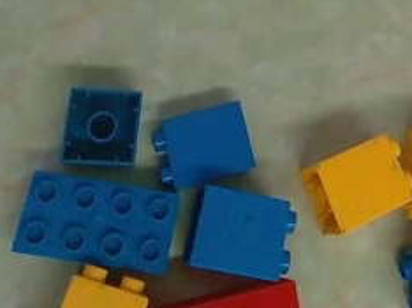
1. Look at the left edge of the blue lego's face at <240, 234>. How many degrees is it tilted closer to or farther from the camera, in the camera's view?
10 deg closer.
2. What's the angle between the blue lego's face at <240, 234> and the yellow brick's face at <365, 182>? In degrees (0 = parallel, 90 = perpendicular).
1 deg.
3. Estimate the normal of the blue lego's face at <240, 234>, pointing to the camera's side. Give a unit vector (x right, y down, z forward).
x=0.12, y=-0.10, z=-0.99
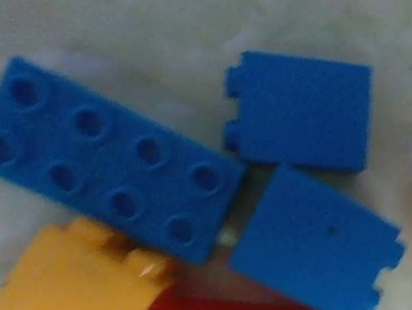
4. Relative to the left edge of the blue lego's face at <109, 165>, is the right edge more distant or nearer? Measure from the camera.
Nearer.
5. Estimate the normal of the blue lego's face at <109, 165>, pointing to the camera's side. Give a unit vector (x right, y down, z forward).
x=-0.17, y=-0.13, z=-0.98
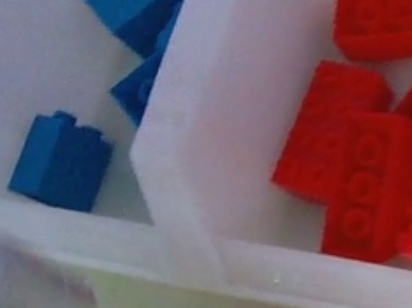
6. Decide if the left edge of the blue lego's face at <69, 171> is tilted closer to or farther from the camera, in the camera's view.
Closer.
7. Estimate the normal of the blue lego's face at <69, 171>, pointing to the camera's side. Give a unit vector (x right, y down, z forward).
x=0.78, y=0.09, z=-0.61
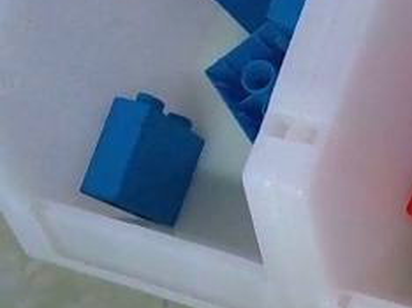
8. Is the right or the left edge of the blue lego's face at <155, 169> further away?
Right.
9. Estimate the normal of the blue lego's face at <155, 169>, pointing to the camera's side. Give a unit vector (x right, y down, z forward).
x=0.74, y=0.16, z=-0.66
